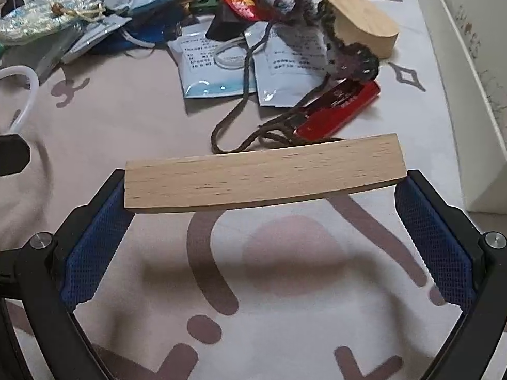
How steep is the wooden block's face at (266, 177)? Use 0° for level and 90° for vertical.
17 degrees.
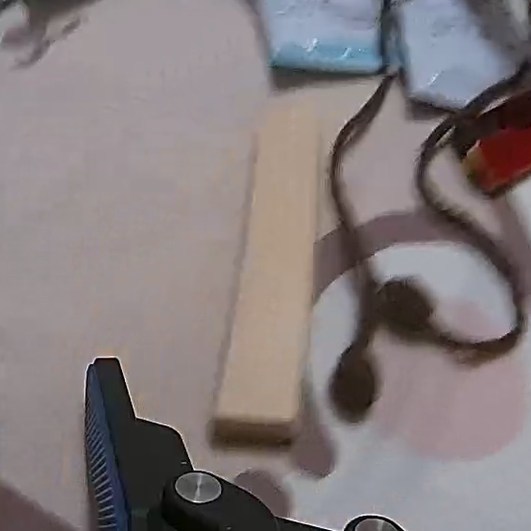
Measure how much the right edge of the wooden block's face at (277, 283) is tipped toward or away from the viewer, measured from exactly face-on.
Toward by 3 degrees.
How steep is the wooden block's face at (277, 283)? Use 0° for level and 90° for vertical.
7 degrees.
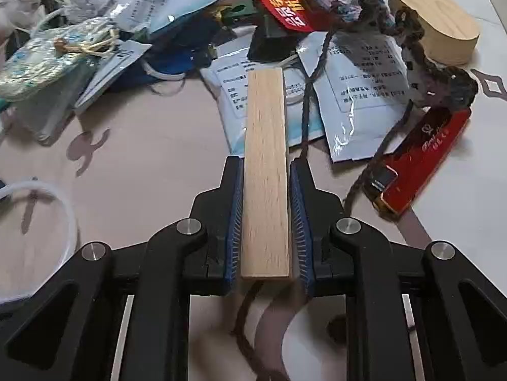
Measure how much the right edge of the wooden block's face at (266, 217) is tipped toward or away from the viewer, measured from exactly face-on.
Toward by 2 degrees.
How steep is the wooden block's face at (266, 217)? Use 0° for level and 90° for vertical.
9 degrees.
